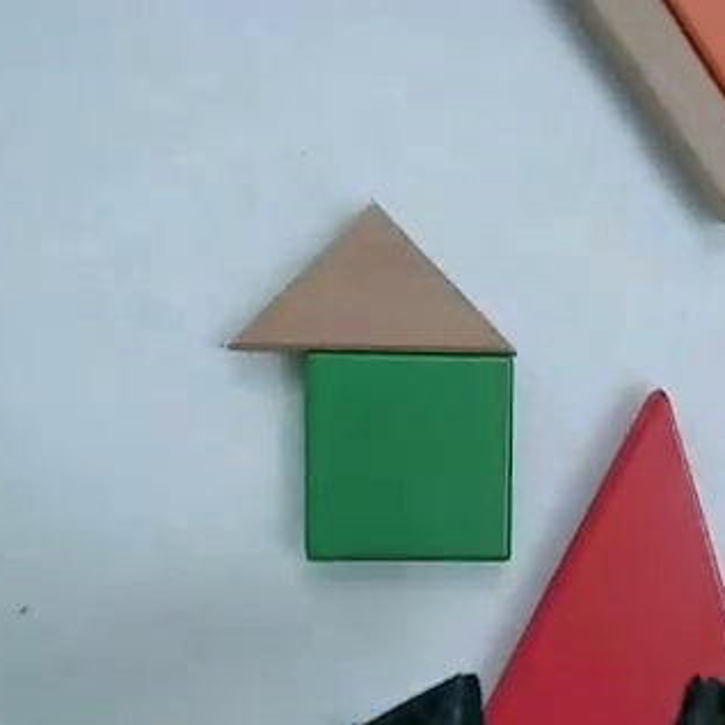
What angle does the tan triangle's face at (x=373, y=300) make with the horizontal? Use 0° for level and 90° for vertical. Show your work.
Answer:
Normal (right, down, forward): (-0.08, -0.21, -0.97)
Up: (-0.07, -0.05, -1.00)
Result: 9 degrees
